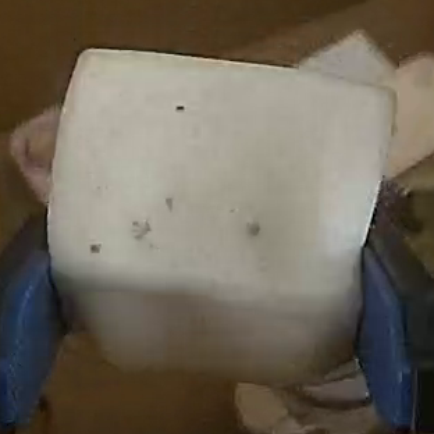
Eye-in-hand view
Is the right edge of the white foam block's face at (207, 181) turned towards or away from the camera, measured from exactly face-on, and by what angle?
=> 0°
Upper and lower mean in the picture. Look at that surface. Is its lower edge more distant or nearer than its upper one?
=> Nearer
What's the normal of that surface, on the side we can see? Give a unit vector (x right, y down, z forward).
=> [0.00, -0.44, -0.90]
